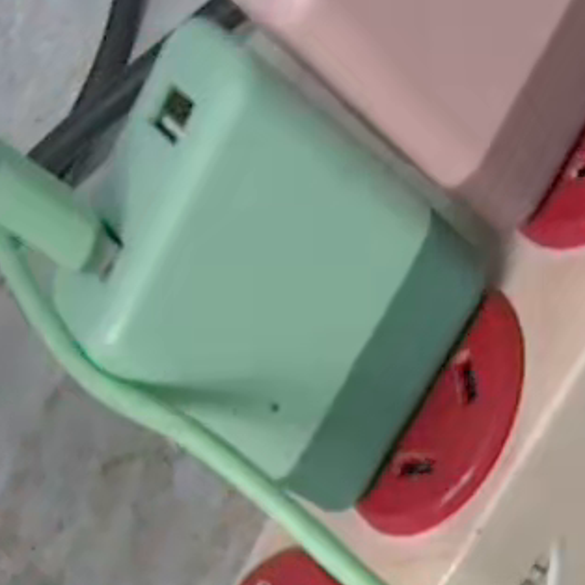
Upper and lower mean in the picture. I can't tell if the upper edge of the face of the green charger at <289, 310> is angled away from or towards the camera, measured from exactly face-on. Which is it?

towards

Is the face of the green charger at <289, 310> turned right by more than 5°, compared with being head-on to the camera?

yes

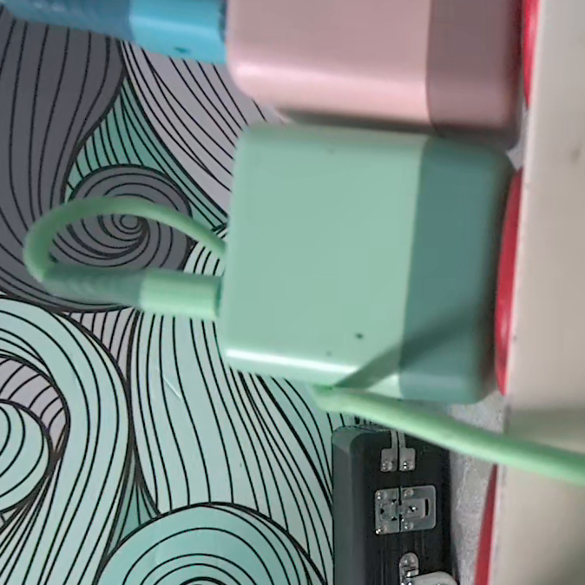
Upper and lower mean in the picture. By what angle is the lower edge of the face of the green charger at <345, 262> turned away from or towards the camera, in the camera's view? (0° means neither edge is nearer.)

towards by 8°

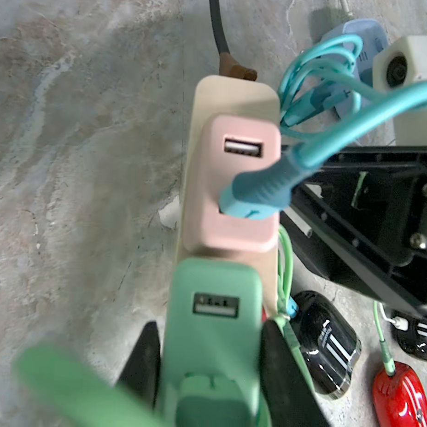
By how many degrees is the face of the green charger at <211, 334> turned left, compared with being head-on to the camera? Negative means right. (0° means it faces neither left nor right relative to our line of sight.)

-7

